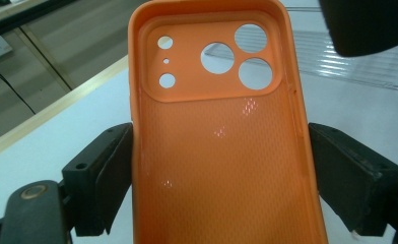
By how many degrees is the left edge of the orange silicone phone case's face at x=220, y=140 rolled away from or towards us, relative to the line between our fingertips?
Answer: 0°
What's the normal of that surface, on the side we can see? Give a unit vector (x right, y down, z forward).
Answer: [0.01, -0.19, -0.98]
